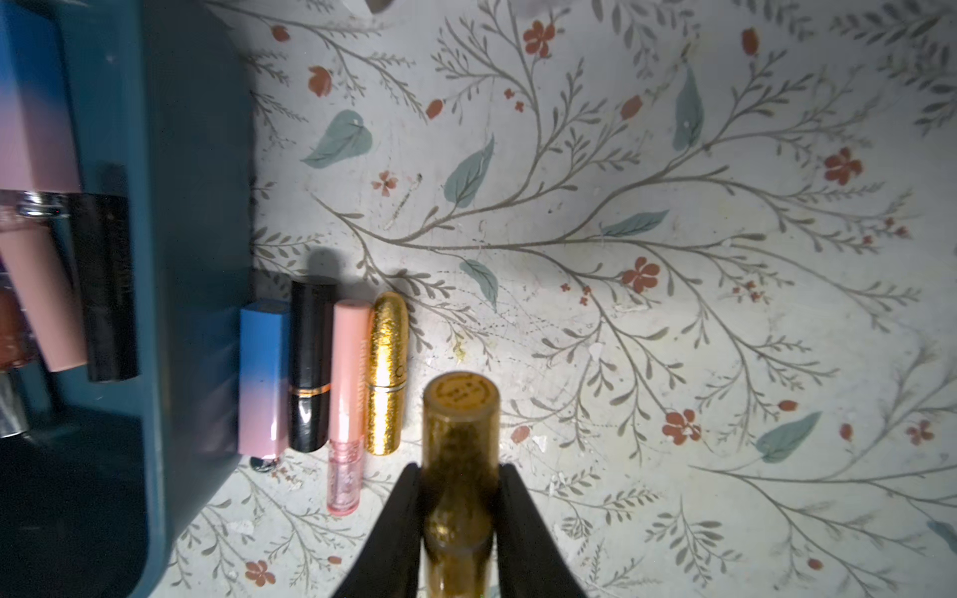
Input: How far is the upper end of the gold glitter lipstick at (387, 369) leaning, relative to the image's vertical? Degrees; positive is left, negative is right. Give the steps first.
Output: Ends: upper (391, 291); lower (382, 455)
Result: -3
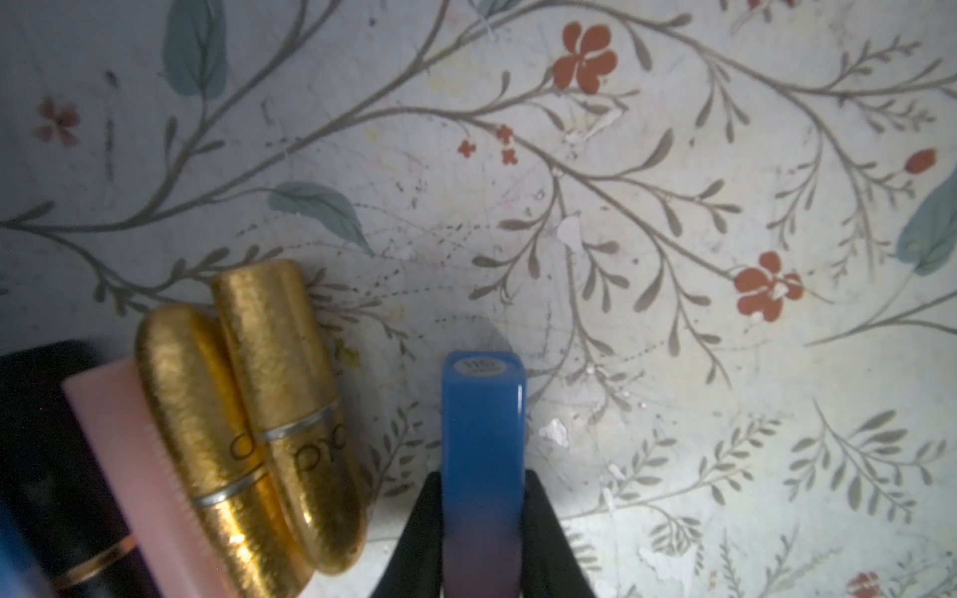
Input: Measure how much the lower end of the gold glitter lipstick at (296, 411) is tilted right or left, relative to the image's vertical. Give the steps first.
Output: Ends: lower (343, 572); upper (253, 265)
Result: 16° right
